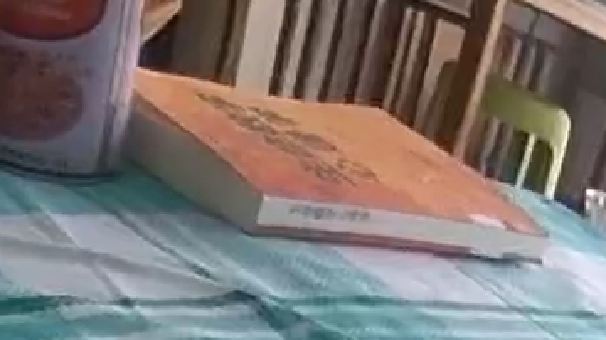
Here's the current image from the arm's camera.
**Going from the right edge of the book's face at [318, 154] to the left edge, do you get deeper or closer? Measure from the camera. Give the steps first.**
Normal (right, down, forward): [0.33, -0.90, -0.29]
Result: Closer

